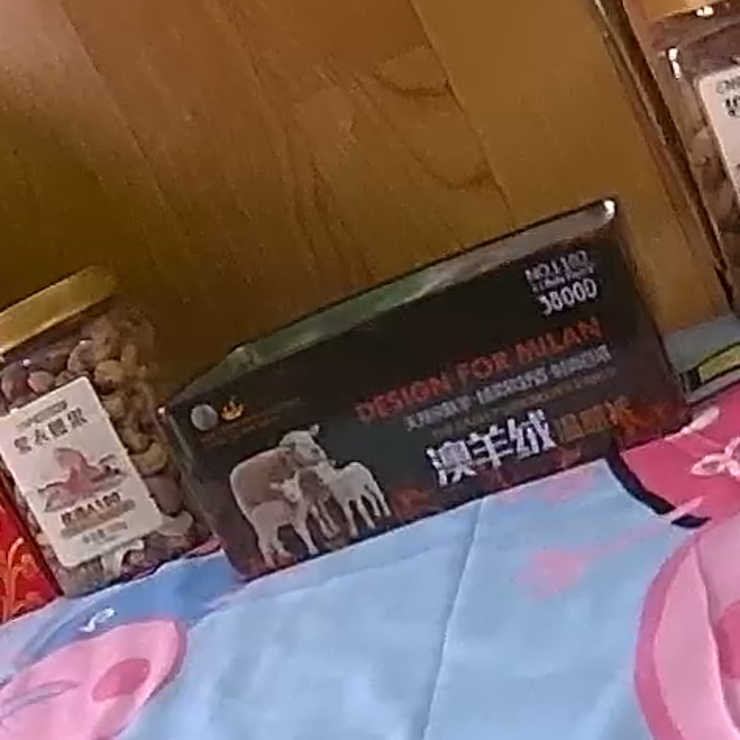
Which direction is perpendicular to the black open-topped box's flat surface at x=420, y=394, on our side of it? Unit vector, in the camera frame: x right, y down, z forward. x=-0.19, y=0.24, z=-0.95
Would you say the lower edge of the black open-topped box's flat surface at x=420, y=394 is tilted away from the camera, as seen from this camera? yes
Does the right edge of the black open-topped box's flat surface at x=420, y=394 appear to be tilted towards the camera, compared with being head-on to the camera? yes
